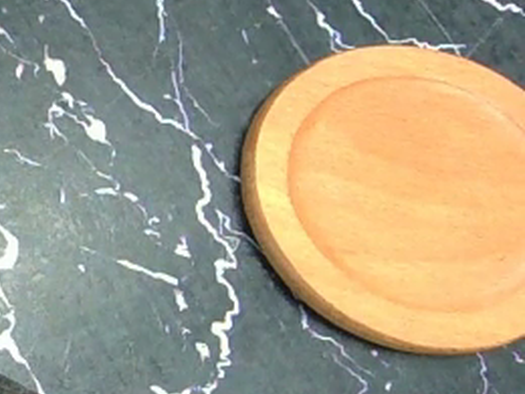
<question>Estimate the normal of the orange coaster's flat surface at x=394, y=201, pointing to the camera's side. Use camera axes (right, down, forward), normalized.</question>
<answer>(0.51, -0.30, -0.81)</answer>
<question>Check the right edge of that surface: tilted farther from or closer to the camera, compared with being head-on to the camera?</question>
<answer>farther</answer>
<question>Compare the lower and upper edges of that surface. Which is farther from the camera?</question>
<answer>upper</answer>
